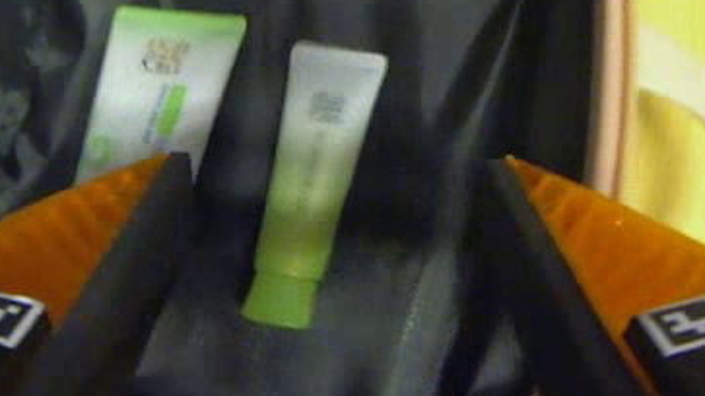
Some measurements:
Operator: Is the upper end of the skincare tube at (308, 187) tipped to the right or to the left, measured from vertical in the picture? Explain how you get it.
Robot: Ends: upper (339, 47); lower (275, 326)
Result: right
